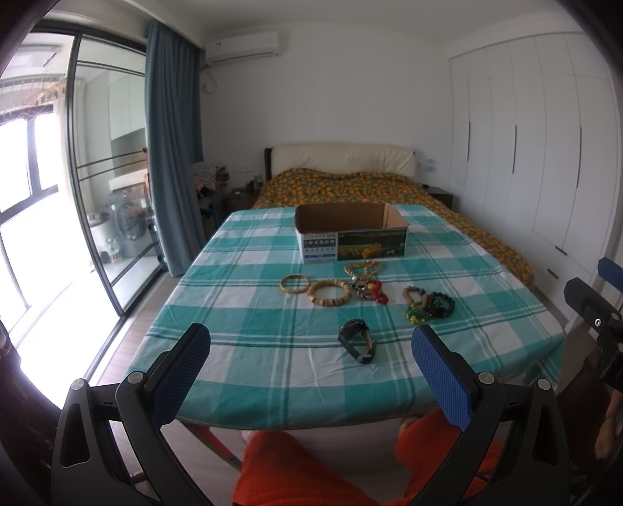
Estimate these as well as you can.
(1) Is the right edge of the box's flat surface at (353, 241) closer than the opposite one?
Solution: No.
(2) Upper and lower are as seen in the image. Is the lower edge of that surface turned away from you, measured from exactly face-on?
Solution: Yes.
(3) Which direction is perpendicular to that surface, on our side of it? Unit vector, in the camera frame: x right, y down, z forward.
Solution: x=0.07, y=0.48, z=-0.87
